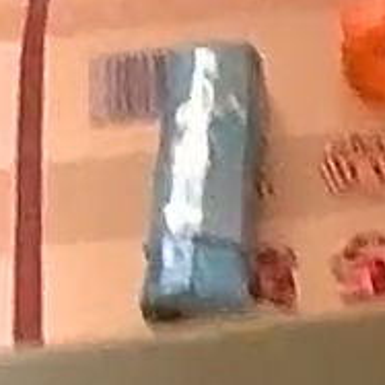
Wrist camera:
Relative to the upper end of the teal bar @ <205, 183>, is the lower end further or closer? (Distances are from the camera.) closer
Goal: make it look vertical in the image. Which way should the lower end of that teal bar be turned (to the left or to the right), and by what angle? turn it 3 degrees right
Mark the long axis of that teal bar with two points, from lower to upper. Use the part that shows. <200, 324> and <214, 42>
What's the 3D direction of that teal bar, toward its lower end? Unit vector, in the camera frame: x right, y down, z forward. [-0.04, 0.66, -0.75]
